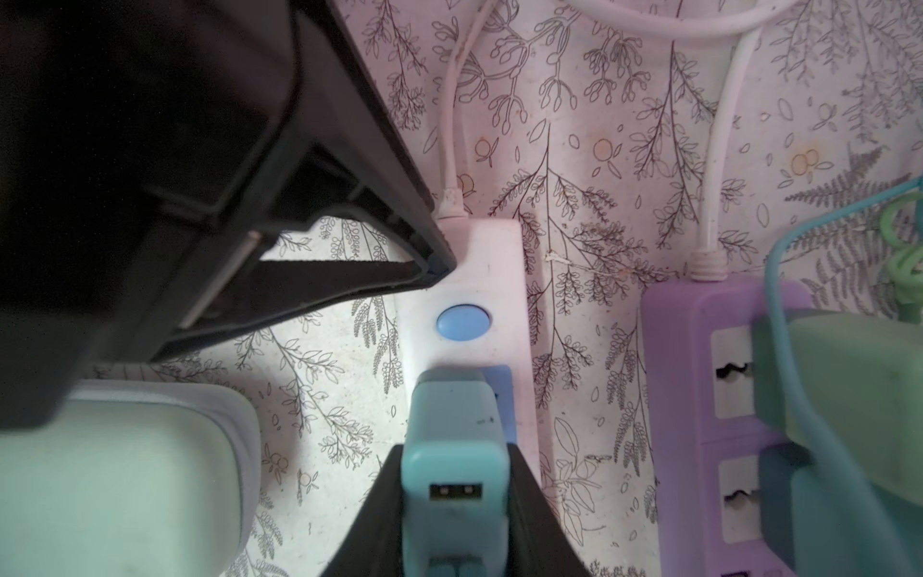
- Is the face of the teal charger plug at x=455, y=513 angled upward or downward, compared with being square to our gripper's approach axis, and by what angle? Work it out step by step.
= Normal (right, down, forward): [0.04, 0.08, -1.00]
Fingers: [-0.03, -0.47, 0.88]
Result: upward by 23°
